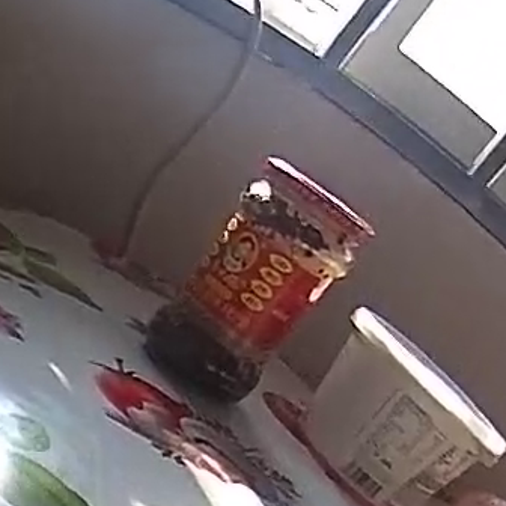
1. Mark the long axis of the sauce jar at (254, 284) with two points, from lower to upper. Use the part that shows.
(181, 380) and (326, 190)
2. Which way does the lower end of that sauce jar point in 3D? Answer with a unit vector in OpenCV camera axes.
x=-0.59, y=0.80, z=0.12
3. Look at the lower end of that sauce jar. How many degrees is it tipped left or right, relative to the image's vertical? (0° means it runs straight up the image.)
37° left
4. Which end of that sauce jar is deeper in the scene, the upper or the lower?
the lower end
